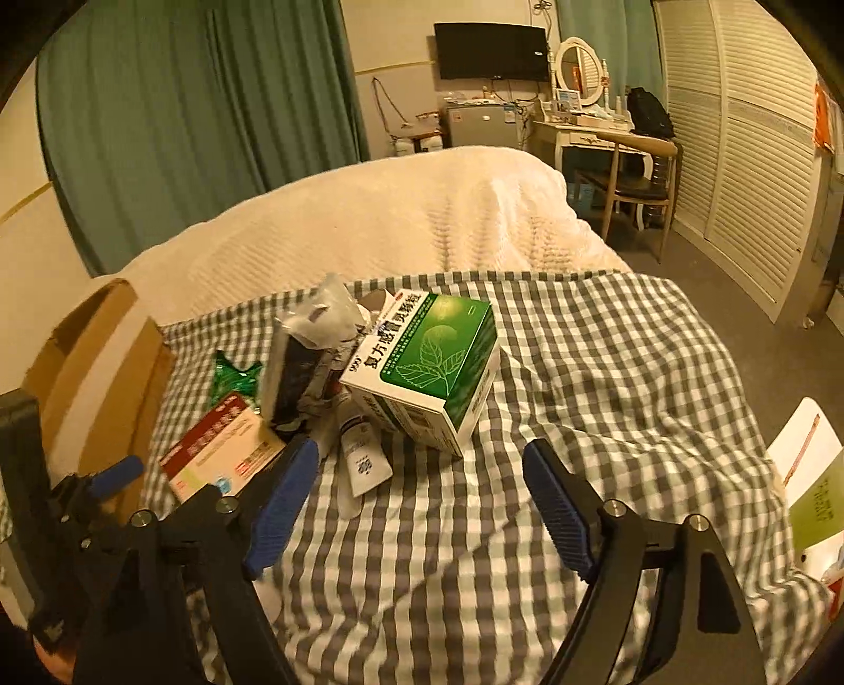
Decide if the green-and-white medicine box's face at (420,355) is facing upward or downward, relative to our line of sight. Up
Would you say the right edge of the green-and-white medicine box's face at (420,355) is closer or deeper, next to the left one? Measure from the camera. Closer
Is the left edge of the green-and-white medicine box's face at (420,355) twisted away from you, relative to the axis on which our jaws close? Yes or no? Yes
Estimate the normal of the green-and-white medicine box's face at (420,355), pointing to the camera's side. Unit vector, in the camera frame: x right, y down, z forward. x=-0.24, y=-0.62, z=-0.75
